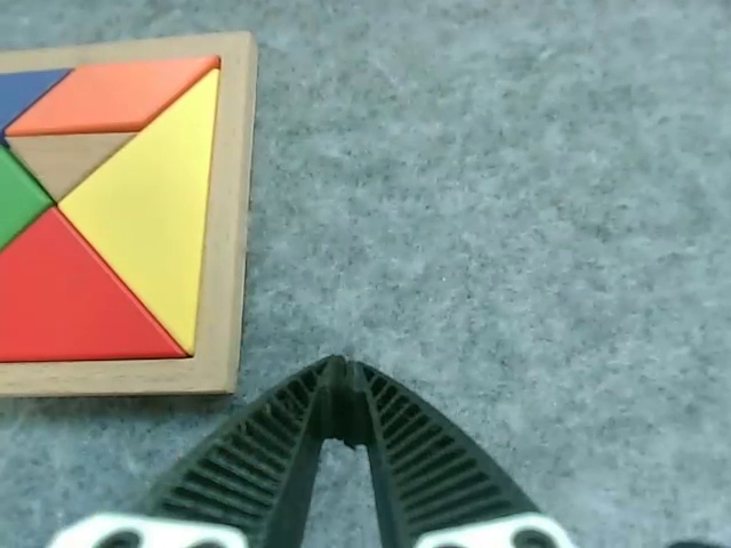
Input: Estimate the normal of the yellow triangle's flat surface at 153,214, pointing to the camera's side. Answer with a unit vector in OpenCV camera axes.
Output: [-0.10, -0.28, -0.96]
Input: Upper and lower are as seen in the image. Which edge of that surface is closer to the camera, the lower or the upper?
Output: Lower
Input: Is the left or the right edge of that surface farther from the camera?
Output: Left
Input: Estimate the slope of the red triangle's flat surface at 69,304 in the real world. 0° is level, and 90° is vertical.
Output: 2 degrees
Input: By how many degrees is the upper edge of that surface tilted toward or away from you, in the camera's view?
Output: 14 degrees away
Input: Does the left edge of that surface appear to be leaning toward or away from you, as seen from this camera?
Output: Away
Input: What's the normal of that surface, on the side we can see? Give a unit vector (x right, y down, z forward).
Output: [-0.12, -0.24, -0.96]
